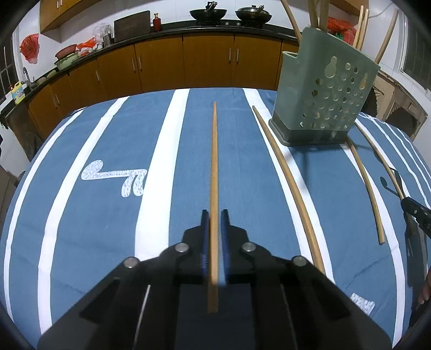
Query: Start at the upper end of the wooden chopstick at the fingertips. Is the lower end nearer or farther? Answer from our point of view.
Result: Nearer
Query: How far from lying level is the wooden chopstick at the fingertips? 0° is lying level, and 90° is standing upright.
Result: 1 degree
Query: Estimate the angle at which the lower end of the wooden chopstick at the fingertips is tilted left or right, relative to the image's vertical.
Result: 0 degrees
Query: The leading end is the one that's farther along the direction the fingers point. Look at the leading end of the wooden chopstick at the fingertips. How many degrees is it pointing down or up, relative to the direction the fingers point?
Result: Up by 36 degrees
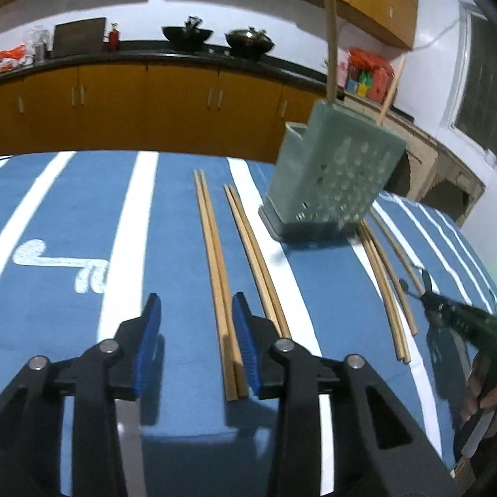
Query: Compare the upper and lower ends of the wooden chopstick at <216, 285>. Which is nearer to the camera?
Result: The lower end
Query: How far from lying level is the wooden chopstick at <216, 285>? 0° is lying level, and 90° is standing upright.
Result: 0 degrees
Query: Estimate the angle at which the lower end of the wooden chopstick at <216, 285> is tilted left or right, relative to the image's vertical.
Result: Right by 9 degrees
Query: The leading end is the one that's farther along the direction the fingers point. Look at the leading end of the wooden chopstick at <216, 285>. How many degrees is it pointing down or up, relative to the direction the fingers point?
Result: Up by 30 degrees
